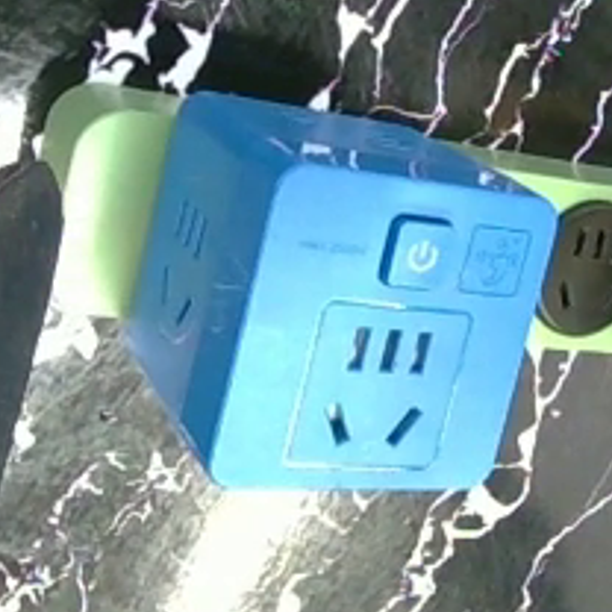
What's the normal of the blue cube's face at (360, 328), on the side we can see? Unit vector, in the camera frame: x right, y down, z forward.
[0.36, 0.36, -0.86]

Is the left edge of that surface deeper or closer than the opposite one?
closer

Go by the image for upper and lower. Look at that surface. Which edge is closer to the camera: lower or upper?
the upper edge

